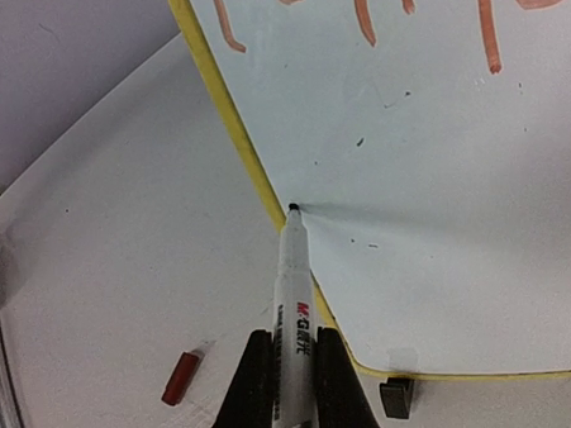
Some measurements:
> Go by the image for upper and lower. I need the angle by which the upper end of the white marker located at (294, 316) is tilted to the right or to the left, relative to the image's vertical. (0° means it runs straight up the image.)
0°
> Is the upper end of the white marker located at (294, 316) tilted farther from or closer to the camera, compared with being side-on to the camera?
farther from the camera
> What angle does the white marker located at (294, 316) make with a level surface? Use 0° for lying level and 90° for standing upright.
27°
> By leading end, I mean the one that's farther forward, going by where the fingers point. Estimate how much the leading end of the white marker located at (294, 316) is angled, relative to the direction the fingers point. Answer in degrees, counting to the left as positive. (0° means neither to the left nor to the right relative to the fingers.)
0
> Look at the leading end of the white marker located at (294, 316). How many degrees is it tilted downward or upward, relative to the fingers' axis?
downward by 4°
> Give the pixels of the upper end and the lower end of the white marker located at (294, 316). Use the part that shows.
(295, 205) and (294, 427)
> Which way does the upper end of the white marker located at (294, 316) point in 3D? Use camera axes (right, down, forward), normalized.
[0.02, -0.56, 0.83]
